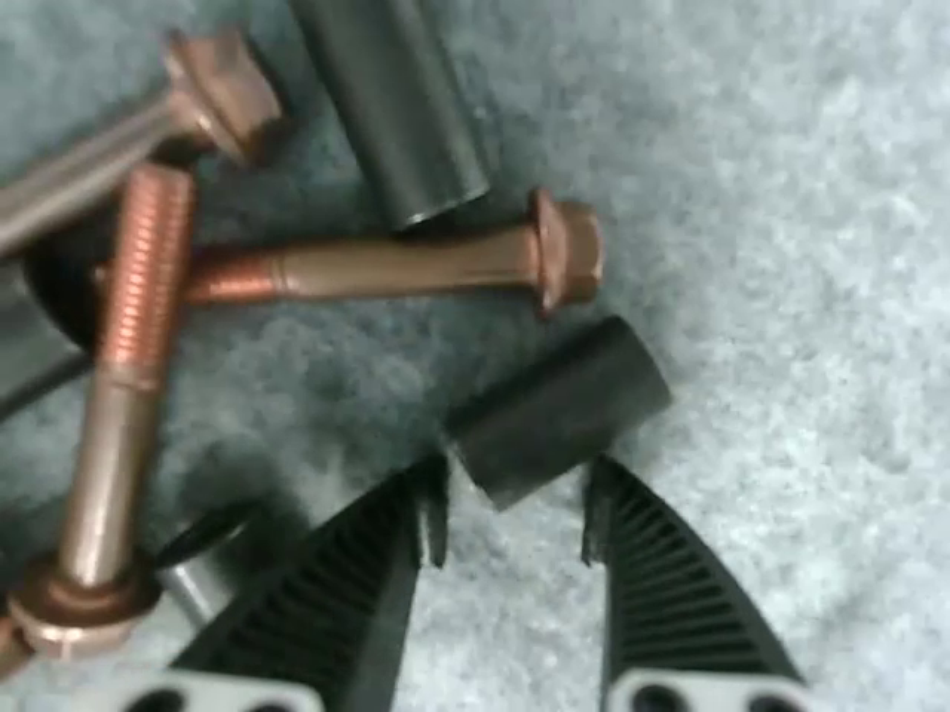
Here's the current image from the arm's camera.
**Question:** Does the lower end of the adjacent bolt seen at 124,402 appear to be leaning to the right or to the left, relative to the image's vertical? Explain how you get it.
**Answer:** Ends: lower 77,657; upper 169,168
Result: to the left

